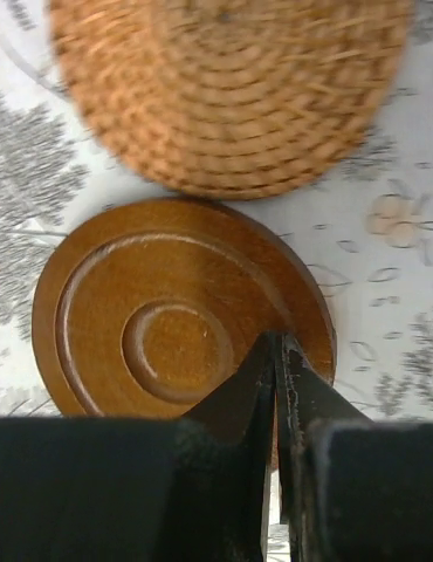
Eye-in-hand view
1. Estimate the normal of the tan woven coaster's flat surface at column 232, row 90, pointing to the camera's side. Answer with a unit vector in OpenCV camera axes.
x=-0.30, y=0.28, z=-0.91
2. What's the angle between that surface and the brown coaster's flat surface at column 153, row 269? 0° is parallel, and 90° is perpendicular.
2°.
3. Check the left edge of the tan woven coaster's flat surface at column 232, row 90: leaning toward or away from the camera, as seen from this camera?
Away.
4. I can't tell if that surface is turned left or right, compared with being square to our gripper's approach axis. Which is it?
Left.
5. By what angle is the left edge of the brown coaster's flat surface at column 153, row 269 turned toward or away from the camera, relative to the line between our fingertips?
Away by 9°.
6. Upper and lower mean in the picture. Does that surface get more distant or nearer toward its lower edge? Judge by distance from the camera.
More distant.
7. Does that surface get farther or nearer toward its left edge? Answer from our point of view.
Farther.
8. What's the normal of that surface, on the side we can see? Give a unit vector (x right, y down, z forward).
x=-0.29, y=0.25, z=-0.92
